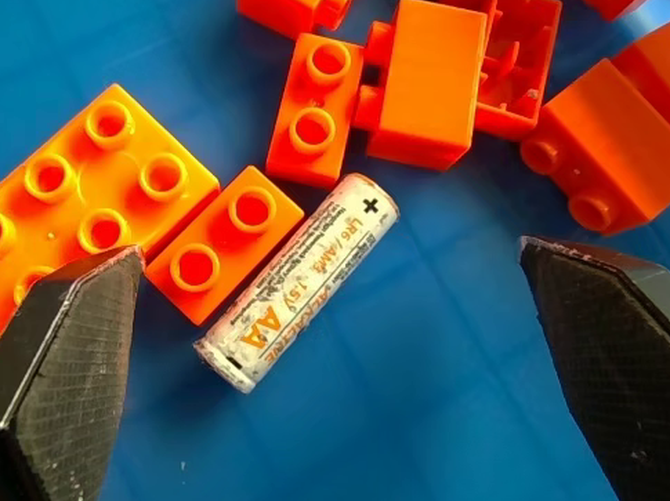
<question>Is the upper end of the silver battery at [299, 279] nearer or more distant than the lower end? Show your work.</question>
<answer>Ends: upper [378, 186]; lower [220, 374]
Axis, lower to upper (right, down, forward): [0.62, -0.75, 0.23]
Result: more distant</answer>
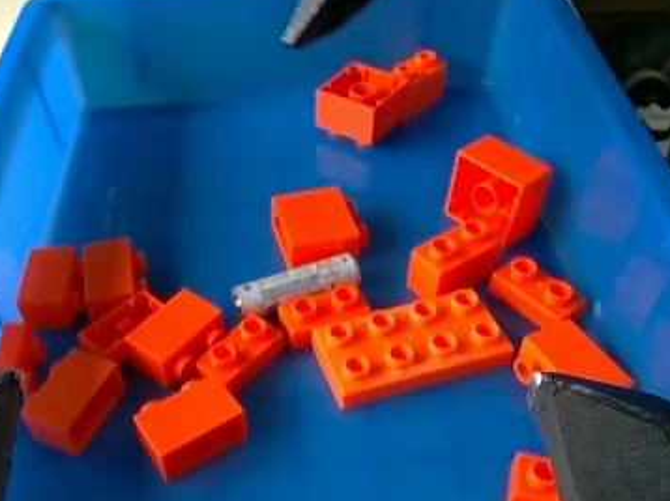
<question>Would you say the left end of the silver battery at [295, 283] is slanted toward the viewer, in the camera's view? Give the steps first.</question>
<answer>Ends: left [234, 302]; right [357, 263]
Axis, right to left (right, down, forward): [-0.90, 0.28, -0.33]
Result: yes</answer>
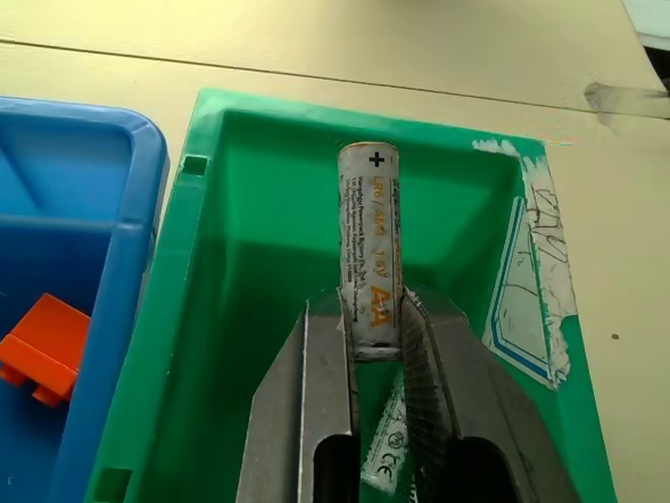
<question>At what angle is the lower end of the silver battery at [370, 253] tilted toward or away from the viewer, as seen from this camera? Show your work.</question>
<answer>Ends: lower [371, 361]; upper [369, 142]
Axis, upper to lower (right, down, forward): [-0.01, 0.94, -0.34]
Result: toward the viewer by 21°</answer>
